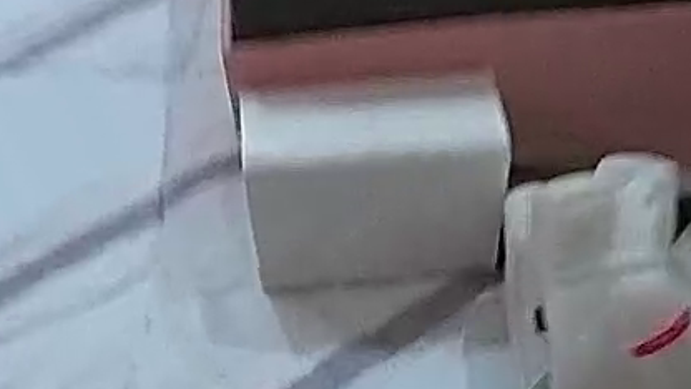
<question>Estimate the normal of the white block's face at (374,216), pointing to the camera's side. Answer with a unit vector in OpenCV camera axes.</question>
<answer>[0.09, 0.67, -0.73]</answer>
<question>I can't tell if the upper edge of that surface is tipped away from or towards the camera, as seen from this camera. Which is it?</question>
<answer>towards</answer>
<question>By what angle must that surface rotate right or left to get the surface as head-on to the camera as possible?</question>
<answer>turn it left by 9 degrees</answer>
